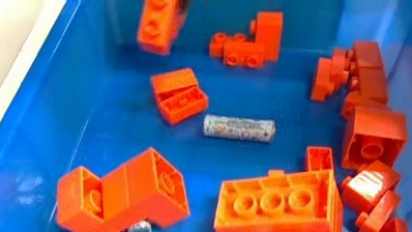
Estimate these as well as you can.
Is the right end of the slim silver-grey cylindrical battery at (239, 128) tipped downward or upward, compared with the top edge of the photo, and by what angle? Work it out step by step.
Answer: Ends: right (275, 131); left (203, 125)
Result: Down by 5°.
